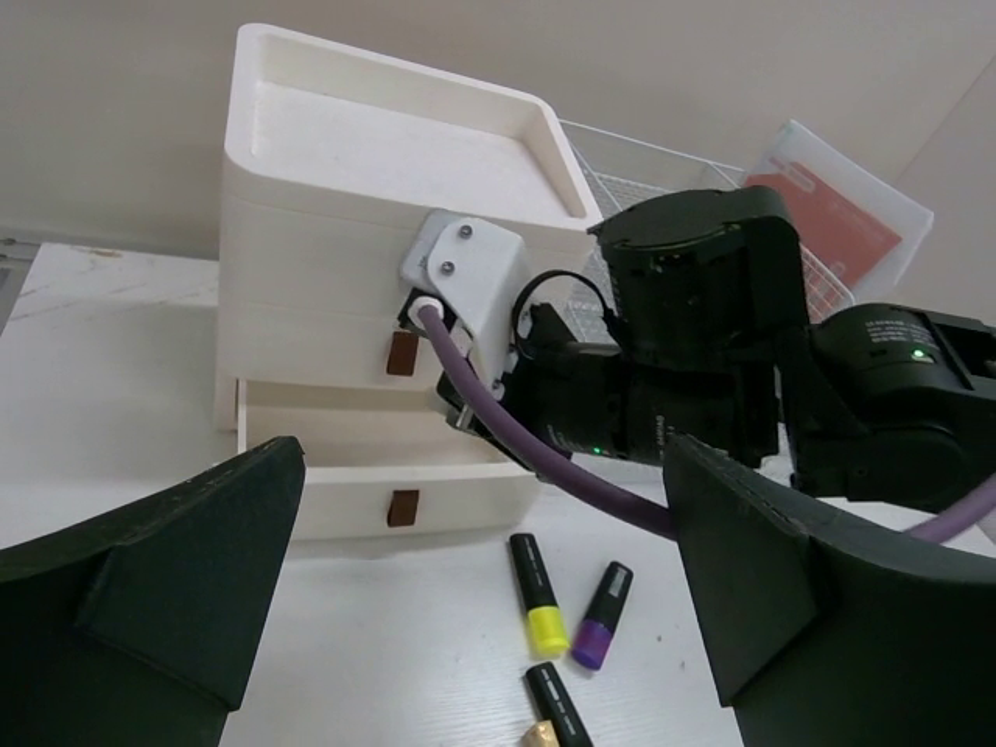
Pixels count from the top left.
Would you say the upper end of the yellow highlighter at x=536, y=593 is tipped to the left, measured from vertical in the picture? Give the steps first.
Ends: upper x=520, y=532; lower x=553, y=658
Result: yes
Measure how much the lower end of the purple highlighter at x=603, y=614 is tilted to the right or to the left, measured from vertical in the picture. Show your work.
Ends: lower x=582, y=665; upper x=623, y=565
Result: left by 22 degrees
